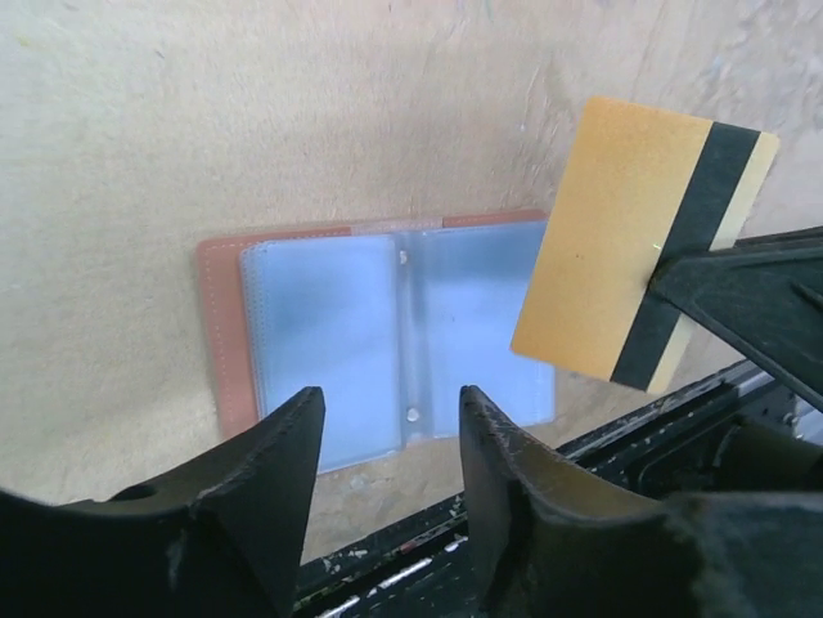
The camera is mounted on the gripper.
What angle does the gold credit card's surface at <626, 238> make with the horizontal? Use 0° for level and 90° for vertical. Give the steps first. Normal (right, down, forward): (-0.20, 0.34, -0.92)
Up: (0.49, 0.16, -0.85)
Result: 42 degrees.
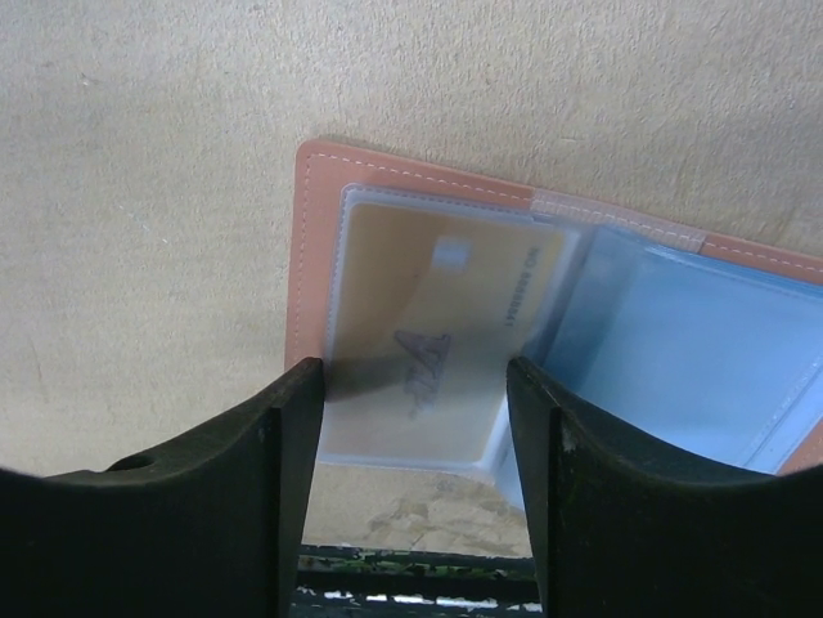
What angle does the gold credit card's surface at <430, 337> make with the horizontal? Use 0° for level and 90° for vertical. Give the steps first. Normal (right, down, forward): (-0.15, 0.49, -0.86)
Up: (-0.16, 0.49, -0.86)
Result: 1 degree.
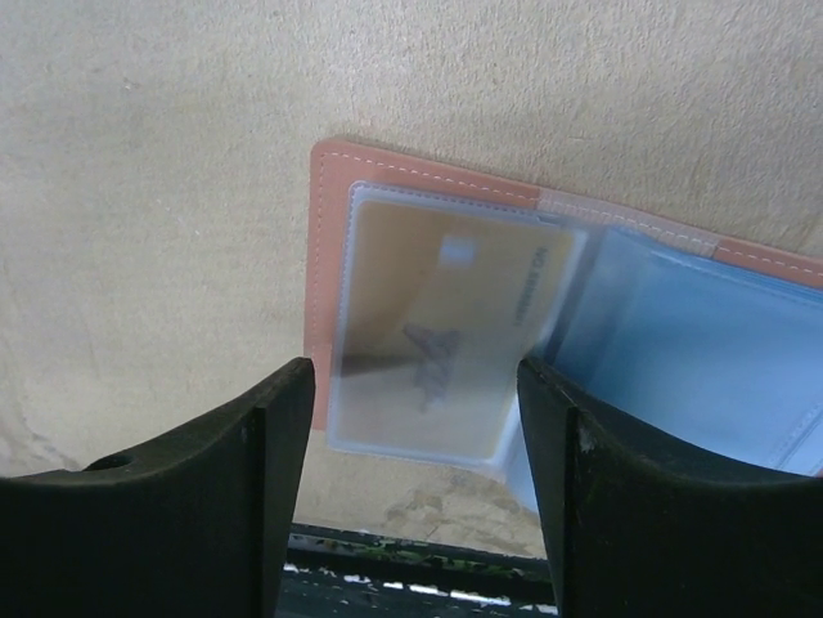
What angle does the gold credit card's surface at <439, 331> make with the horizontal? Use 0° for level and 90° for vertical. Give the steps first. Normal (right, down, forward): (-0.29, 0.48, -0.83)
Up: (-0.28, 0.49, -0.83)
Result: 1 degree.
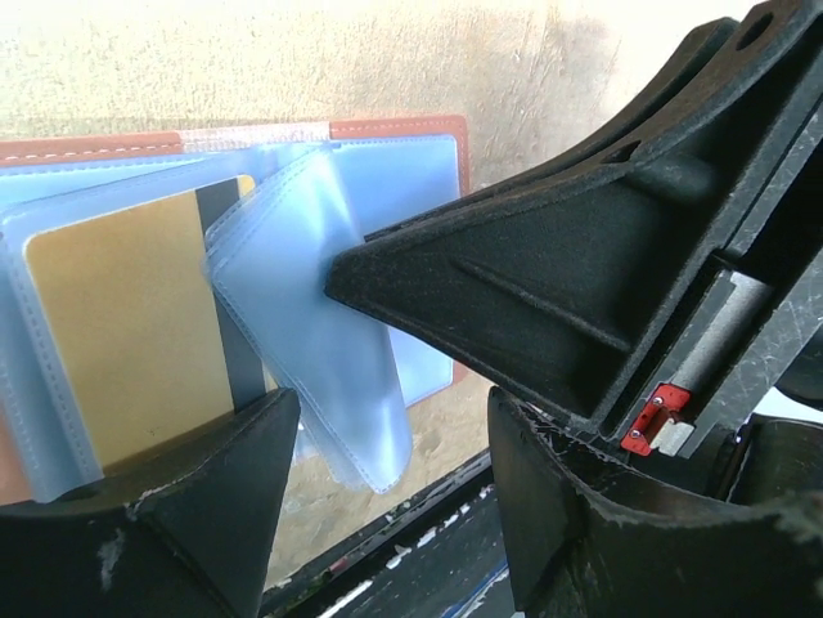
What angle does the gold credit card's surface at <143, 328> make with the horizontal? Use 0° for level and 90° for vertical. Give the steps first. Normal (right, down, forward): (0.65, 0.25, -0.71)
Up: (0.69, 0.26, -0.68)
Result: 3 degrees.
